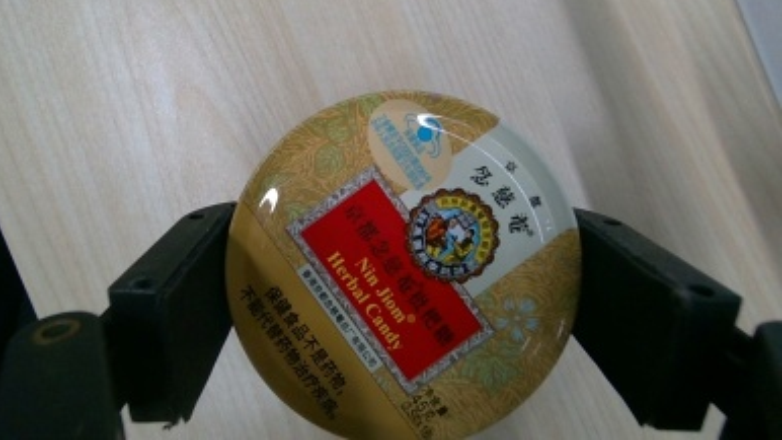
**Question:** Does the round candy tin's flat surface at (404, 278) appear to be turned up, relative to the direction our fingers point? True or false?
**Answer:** True

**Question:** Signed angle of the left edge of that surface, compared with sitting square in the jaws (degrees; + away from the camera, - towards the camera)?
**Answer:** 0

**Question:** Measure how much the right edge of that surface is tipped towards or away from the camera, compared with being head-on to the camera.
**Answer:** 7 degrees away

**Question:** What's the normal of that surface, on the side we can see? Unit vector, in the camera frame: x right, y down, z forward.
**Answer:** [0.10, 0.06, -0.99]

